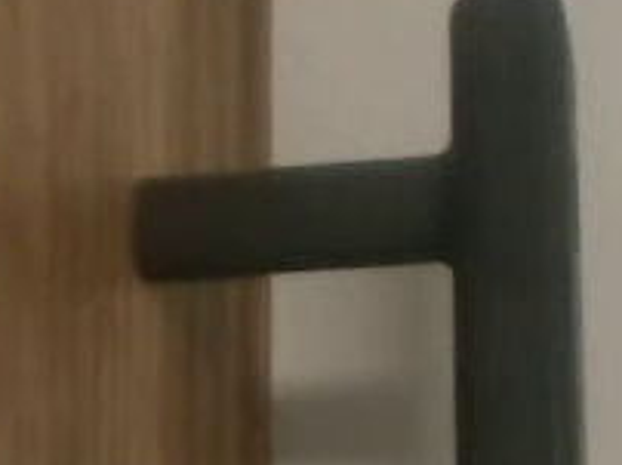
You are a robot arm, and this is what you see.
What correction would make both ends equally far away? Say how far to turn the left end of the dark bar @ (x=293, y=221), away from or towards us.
turn it towards us by 13°
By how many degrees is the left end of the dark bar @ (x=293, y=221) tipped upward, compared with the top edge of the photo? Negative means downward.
-4
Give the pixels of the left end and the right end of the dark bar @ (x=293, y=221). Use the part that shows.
(x=136, y=232) and (x=448, y=210)
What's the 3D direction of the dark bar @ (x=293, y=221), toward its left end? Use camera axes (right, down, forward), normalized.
x=-0.98, y=0.07, z=0.21
